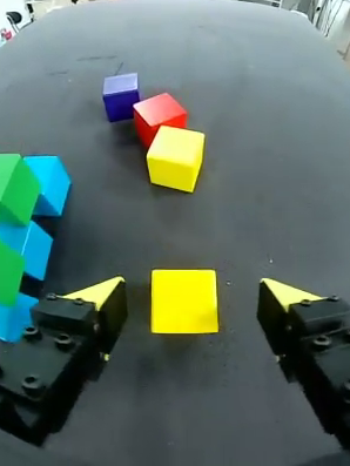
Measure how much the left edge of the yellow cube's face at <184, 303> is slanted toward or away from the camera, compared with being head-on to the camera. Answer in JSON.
{"direction": "toward", "degrees": 2}
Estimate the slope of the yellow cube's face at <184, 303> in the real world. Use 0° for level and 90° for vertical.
1 deg
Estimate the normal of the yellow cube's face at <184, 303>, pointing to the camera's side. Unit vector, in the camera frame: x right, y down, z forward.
(-0.01, -0.38, -0.92)
